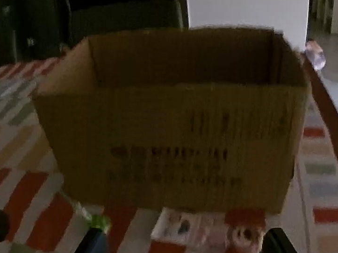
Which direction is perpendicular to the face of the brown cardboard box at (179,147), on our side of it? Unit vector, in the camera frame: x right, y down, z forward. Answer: x=-0.16, y=0.61, z=-0.78
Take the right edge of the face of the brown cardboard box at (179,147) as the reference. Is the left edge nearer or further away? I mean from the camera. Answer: Further away.
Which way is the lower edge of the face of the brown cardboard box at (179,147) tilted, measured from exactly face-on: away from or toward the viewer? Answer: Away.
